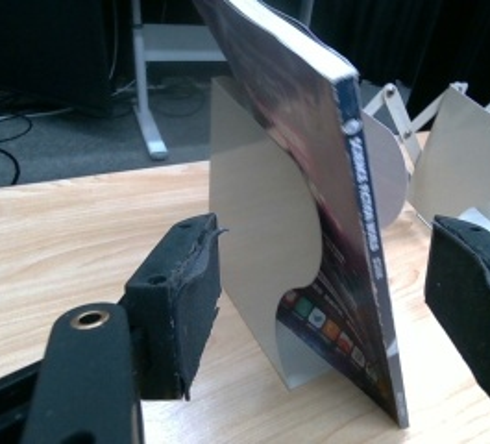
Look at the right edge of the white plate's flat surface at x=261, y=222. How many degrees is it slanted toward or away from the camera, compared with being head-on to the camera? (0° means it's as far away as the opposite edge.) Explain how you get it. Normal (right, down, forward): (-0.90, 0.24, -0.37)
Result: Toward by 65 degrees.
